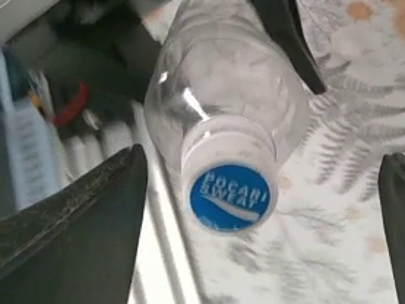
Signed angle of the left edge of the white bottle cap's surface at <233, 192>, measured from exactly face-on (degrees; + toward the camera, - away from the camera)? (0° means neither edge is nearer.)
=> 5
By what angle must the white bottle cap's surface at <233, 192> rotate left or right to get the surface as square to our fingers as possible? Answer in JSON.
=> {"turn": "left", "degrees": 9}
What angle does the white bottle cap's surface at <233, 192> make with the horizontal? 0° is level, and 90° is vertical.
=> 49 deg
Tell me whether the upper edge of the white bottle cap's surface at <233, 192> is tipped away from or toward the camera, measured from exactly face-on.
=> toward
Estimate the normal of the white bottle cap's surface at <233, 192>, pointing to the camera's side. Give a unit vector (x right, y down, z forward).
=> [0.02, 0.44, -0.90]
